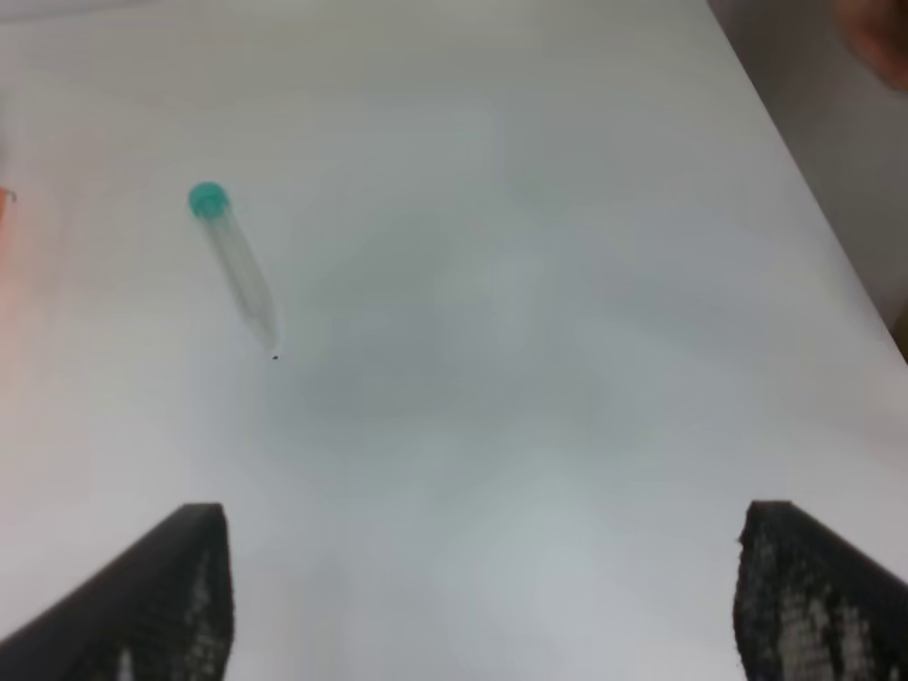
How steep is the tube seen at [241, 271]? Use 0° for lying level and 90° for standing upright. 0 degrees
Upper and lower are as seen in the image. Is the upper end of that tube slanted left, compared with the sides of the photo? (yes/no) Yes
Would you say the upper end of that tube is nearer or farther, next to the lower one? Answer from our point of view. Farther
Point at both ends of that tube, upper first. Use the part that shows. [201, 183] and [280, 356]
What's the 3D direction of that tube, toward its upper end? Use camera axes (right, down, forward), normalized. x=-0.44, y=-0.72, z=0.54
